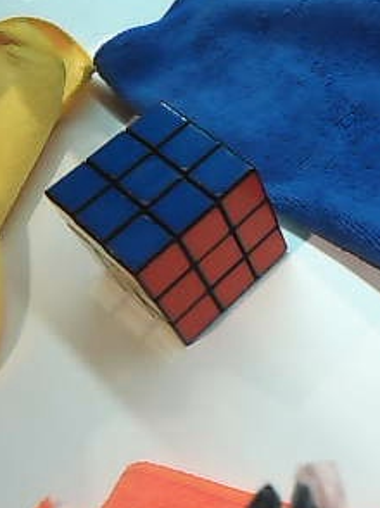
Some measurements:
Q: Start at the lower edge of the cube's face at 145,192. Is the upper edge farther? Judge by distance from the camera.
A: Yes.
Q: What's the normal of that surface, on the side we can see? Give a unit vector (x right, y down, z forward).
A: [-0.30, -0.52, -0.80]
